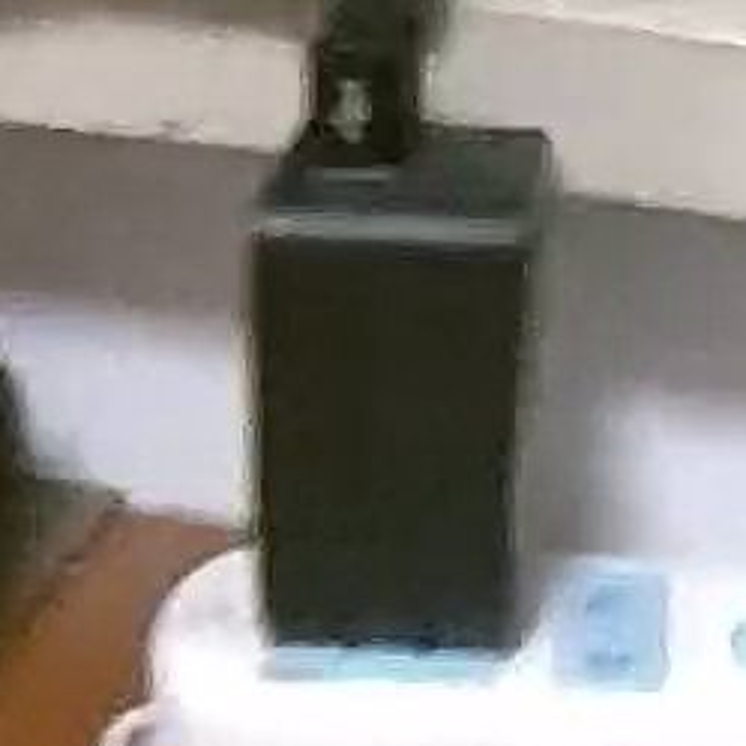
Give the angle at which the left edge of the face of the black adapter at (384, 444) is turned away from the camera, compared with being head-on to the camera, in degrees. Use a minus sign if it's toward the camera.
7

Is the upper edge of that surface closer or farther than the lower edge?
Closer

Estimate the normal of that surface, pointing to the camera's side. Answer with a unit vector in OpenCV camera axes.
(-0.11, 0.43, -0.89)

